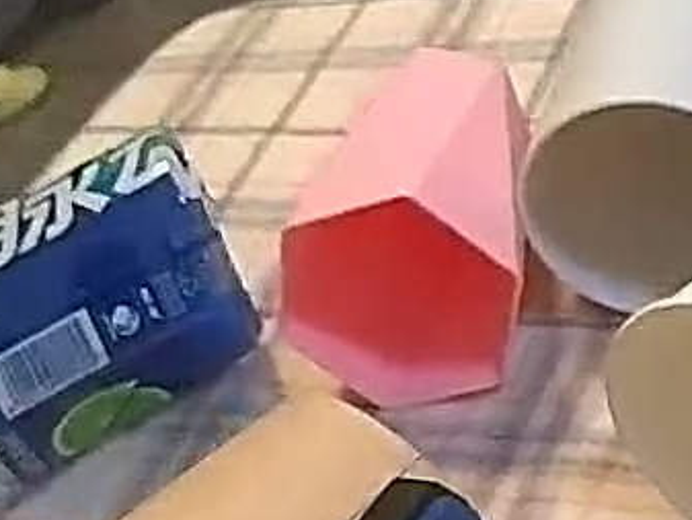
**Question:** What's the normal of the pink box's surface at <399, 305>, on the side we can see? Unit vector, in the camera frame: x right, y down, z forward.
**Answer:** (-0.22, 0.59, -0.78)

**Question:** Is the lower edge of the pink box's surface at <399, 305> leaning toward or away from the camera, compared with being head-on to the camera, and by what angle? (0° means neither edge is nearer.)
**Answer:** away by 39 degrees

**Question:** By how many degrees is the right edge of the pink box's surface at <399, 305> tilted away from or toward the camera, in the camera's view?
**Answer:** toward by 13 degrees

